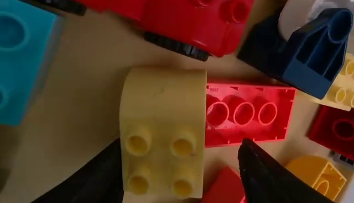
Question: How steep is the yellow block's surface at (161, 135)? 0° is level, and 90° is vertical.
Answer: 23 degrees

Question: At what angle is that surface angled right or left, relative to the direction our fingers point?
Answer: 2 degrees right

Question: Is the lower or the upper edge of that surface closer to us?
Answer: The upper edge

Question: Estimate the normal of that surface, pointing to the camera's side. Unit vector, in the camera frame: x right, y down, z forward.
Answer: (0.01, 0.19, -0.98)

